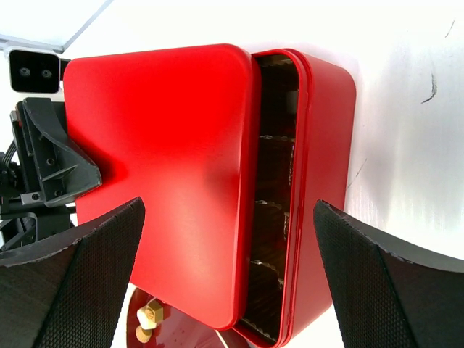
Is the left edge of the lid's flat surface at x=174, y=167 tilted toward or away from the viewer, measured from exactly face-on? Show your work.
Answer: Normal (right, down, forward): (-0.53, 0.16, -0.83)
Result: Away
